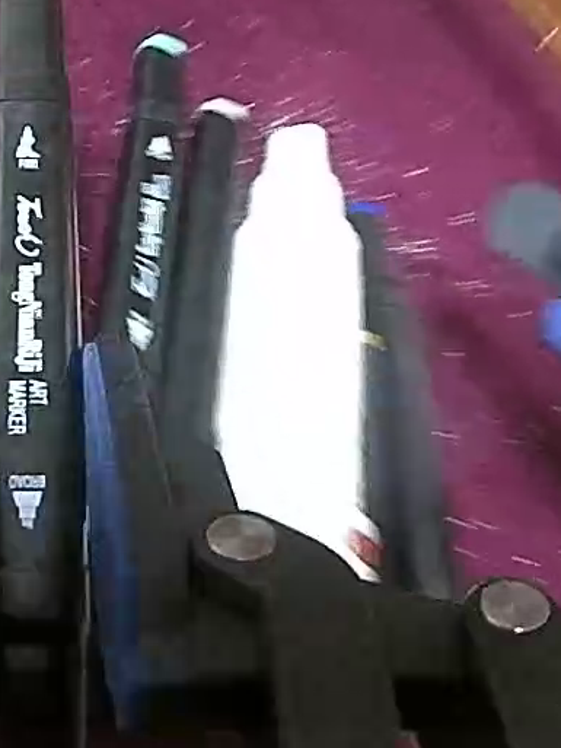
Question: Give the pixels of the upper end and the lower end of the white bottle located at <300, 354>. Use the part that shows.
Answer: <288, 126> and <299, 581>

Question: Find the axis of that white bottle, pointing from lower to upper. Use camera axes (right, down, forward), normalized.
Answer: [-0.02, -0.87, 0.50]

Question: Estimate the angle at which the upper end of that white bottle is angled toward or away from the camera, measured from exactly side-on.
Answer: 33° away from the camera

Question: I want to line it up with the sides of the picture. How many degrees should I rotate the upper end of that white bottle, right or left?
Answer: Turn it 1° right

